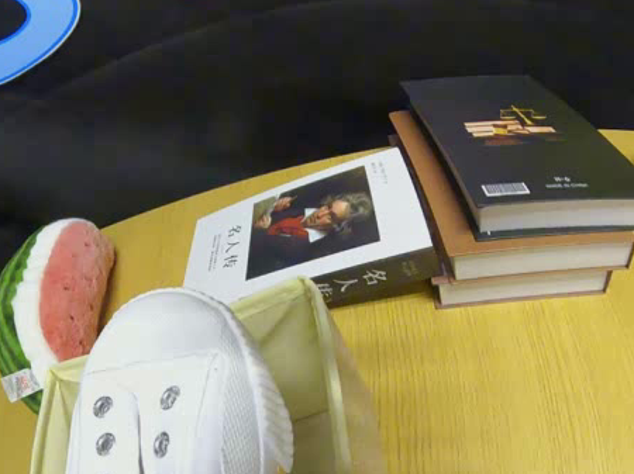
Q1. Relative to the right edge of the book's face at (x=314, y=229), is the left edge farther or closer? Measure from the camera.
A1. farther

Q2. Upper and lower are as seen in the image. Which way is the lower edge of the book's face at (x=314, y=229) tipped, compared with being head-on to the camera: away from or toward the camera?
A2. toward

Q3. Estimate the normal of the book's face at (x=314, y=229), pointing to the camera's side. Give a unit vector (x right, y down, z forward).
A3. [-0.44, -0.65, -0.61]

